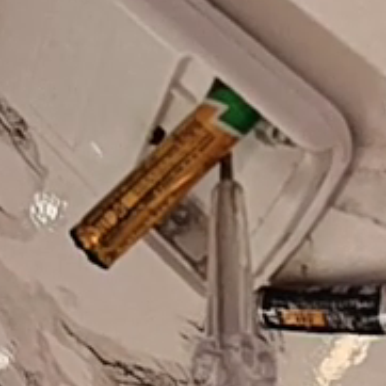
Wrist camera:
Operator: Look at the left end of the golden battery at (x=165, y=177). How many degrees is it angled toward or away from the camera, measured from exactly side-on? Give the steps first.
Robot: Ends: left (x=85, y=254); right (x=243, y=100)
Axis, right to left (right, down, forward): [-0.71, 0.70, -0.02]
Result: 1° toward the camera
